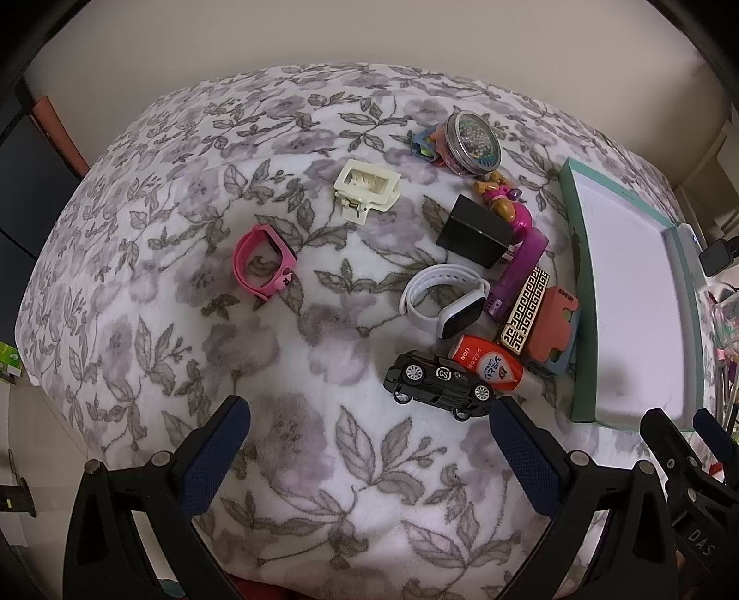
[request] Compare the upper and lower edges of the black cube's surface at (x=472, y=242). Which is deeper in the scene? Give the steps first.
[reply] Normal (right, down, forward): x=-0.41, y=0.84, z=-0.34
Result: the lower edge
